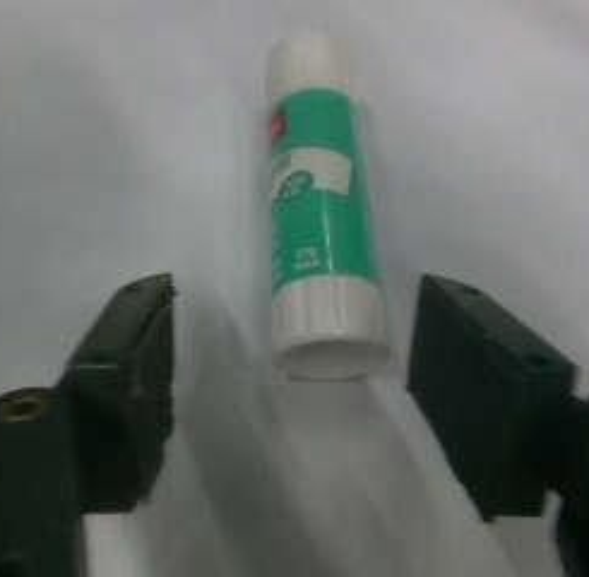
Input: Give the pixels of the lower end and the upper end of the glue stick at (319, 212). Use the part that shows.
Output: (336, 379) and (301, 32)
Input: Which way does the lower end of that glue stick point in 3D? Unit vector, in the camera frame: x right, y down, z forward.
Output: x=0.06, y=0.88, z=-0.48
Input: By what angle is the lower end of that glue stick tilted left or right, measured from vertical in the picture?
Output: right by 6 degrees
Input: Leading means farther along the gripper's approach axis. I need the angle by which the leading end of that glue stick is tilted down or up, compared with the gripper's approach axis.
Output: up by 43 degrees
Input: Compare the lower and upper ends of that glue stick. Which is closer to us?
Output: the lower end
